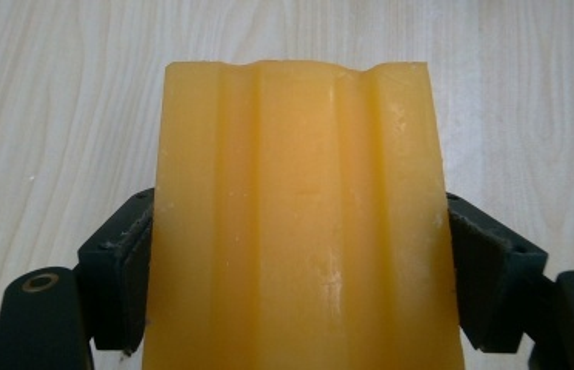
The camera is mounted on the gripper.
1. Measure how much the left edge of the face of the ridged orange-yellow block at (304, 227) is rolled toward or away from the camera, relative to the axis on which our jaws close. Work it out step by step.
Normal (right, down, forward): x=0.06, y=-0.19, z=-0.98
Line between the fingertips: x=1.00, y=0.00, z=0.07
Result: 1 degree away.
